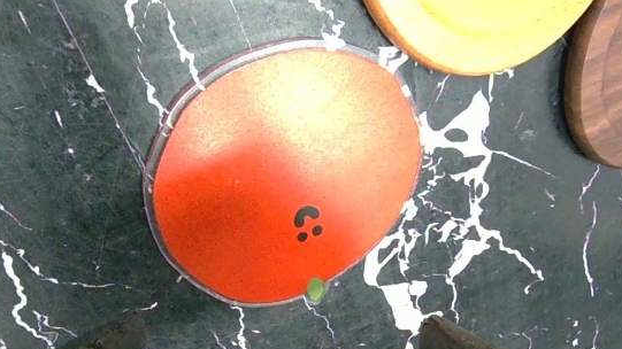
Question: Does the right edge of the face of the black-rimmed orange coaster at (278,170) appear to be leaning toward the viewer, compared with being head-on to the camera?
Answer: No

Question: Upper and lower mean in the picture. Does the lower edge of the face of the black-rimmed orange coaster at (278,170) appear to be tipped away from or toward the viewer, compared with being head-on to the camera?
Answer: Away from the viewer

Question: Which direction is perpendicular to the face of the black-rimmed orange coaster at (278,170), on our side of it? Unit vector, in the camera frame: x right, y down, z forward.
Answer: [0.37, 0.31, -0.88]

